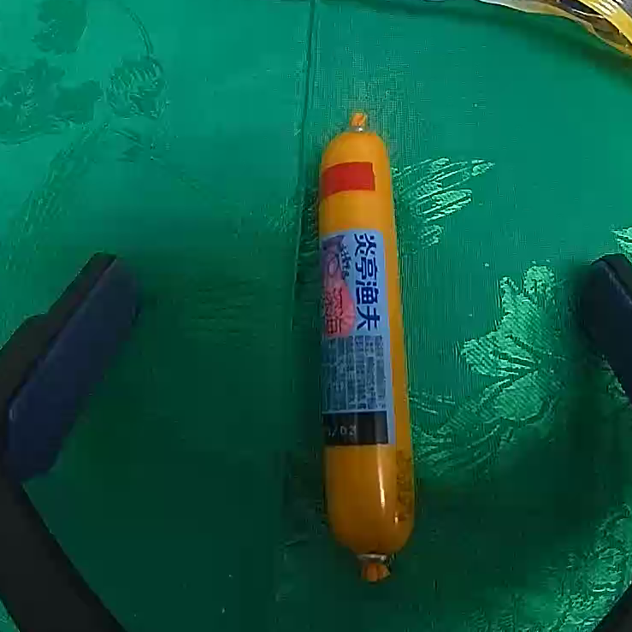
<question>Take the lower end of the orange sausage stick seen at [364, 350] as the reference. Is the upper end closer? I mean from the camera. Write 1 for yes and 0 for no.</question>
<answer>0</answer>
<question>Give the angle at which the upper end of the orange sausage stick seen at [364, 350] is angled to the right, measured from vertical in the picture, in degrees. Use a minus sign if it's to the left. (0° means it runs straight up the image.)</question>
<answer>-3</answer>
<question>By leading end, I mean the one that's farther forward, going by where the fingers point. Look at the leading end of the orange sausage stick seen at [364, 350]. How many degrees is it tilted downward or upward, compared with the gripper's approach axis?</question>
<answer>up by 41 deg</answer>
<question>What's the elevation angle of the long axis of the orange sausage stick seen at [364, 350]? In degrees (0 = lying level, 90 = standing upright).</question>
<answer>1 deg</answer>
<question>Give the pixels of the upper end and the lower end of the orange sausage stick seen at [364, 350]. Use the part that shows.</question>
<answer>[352, 112] and [375, 581]</answer>
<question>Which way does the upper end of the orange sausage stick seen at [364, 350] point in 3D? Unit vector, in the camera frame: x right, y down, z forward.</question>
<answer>[-0.01, -0.98, 0.19]</answer>
